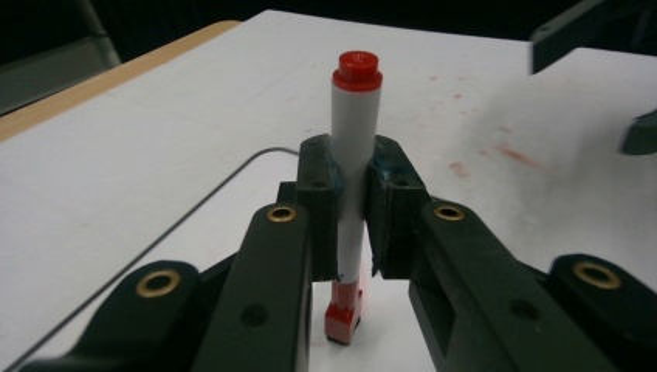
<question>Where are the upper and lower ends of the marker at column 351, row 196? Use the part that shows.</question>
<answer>column 357, row 51 and column 344, row 343</answer>
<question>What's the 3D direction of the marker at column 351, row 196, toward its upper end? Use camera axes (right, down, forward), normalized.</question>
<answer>x=0.01, y=-0.87, z=-0.50</answer>
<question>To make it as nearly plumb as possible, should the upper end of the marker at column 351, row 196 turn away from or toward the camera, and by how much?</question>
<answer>Turn it toward the camera by 13°</answer>
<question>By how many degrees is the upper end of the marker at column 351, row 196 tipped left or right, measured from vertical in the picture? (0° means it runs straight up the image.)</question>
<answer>Right by 3°</answer>
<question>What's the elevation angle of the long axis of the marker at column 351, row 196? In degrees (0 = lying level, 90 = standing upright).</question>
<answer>76°</answer>
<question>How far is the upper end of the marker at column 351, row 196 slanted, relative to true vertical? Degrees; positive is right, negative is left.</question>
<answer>2</answer>
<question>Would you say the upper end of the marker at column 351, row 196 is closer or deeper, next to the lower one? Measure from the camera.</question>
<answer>Closer</answer>
